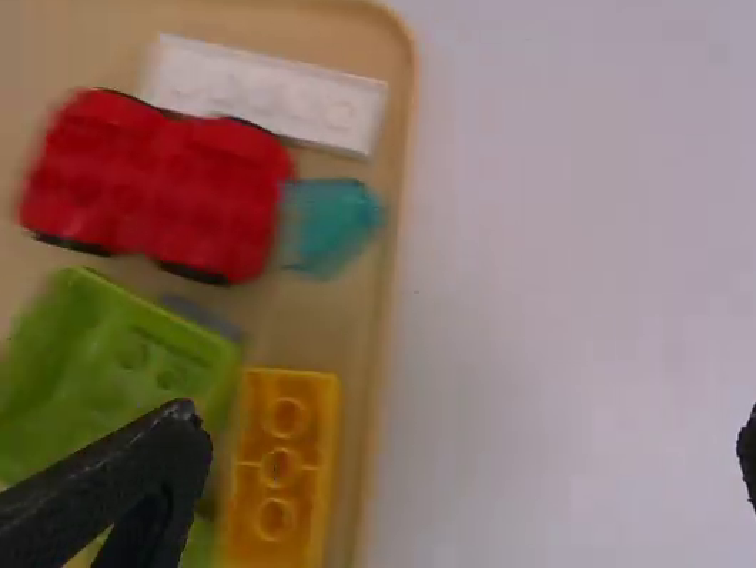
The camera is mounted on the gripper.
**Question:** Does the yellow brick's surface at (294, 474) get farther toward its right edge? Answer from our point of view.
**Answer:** No

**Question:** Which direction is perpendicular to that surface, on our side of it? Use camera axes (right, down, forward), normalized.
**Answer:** [-0.14, -0.15, -0.98]

